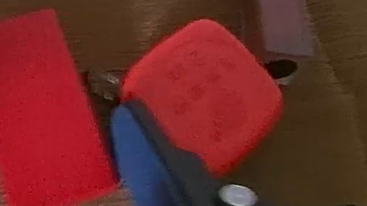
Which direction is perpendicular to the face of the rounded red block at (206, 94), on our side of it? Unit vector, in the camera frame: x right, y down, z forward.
[0.28, -0.38, -0.88]
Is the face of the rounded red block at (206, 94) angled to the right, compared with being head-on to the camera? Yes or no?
Yes
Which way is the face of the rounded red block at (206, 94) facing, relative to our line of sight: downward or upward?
Upward
